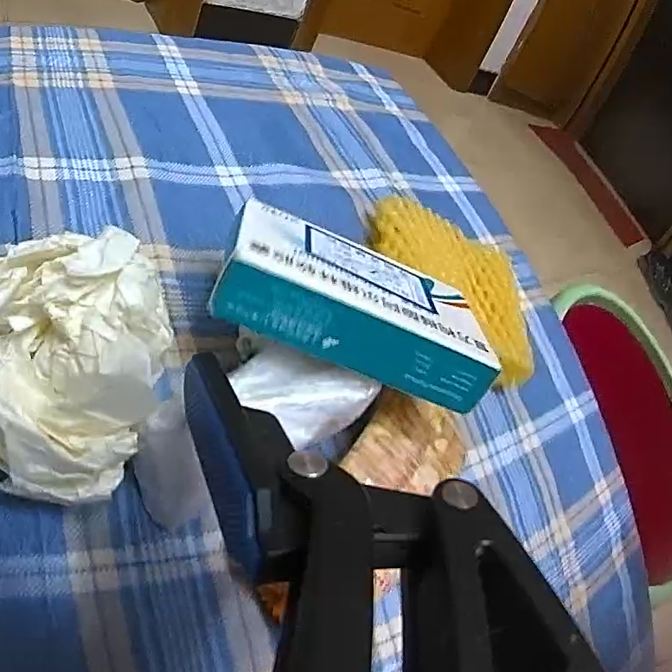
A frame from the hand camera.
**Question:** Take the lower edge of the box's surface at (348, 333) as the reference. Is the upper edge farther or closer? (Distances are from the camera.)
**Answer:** closer

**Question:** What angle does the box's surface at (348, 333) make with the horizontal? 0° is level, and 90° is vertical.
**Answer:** 68 degrees

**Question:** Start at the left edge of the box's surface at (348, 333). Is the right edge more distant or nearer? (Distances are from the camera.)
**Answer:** more distant

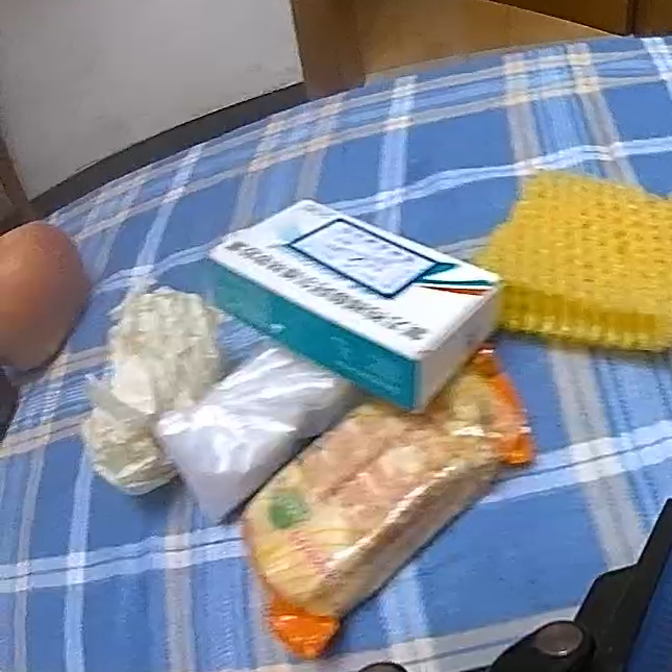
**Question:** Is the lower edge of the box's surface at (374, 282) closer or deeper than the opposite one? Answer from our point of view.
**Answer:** closer

